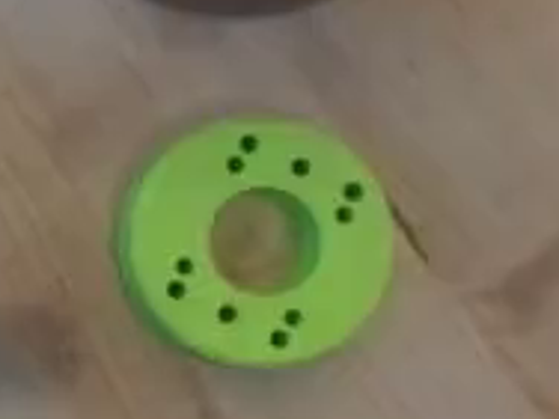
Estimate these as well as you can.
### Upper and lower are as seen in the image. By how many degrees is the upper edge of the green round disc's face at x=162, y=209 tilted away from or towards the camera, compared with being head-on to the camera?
Away by 5 deg

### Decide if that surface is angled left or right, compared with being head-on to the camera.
Right

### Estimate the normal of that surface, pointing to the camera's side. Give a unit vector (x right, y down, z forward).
x=0.43, y=-0.08, z=-0.90

